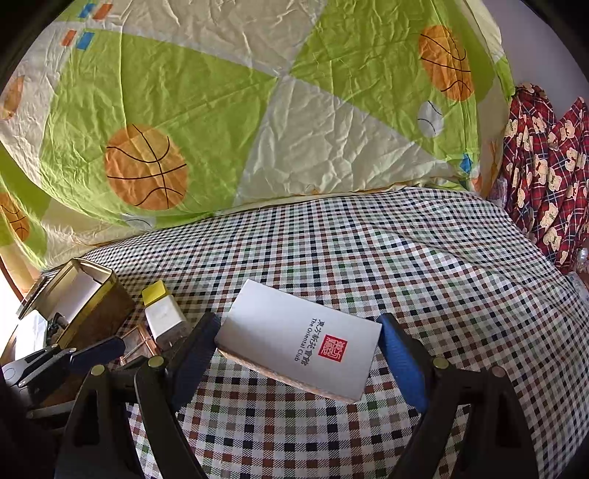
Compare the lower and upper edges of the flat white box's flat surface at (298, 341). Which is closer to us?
lower
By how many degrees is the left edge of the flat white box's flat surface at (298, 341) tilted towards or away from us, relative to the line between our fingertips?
away by 2 degrees
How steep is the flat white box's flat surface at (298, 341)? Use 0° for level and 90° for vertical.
14 degrees
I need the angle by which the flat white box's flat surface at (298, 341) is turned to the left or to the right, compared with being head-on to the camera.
left by 1 degree
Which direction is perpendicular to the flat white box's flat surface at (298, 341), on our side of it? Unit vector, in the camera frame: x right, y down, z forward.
(-0.03, -0.69, -0.72)
